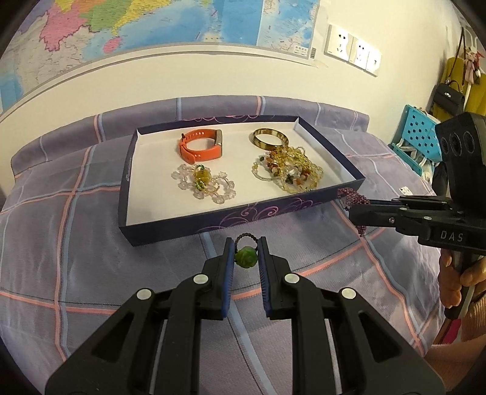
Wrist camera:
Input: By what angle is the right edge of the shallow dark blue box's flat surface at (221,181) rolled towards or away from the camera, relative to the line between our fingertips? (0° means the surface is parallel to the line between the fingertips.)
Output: 7° away from the camera
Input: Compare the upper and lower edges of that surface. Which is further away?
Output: The upper edge
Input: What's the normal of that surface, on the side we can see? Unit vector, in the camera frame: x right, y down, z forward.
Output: (0.13, -0.66, -0.74)
